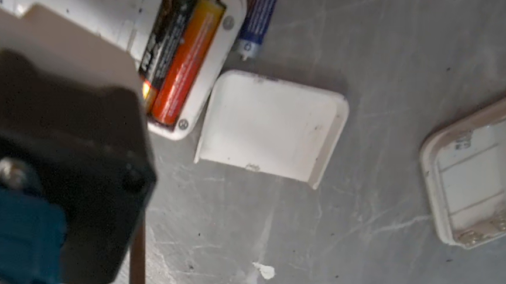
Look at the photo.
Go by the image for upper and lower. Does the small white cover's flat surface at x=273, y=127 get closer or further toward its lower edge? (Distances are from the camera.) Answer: Further.
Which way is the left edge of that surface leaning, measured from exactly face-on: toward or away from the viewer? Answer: Toward the viewer.
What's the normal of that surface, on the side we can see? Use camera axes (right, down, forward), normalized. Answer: [0.19, 0.23, -0.95]
